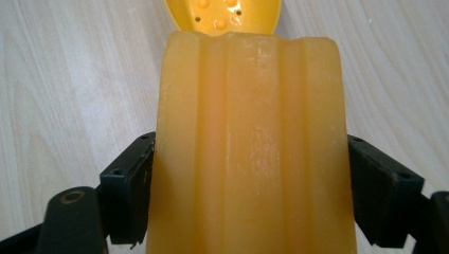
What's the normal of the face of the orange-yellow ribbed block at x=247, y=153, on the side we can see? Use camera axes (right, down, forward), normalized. x=0.01, y=-0.17, z=-0.99
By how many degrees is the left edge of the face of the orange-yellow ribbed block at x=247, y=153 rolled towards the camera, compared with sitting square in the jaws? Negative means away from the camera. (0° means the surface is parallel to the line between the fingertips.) 0
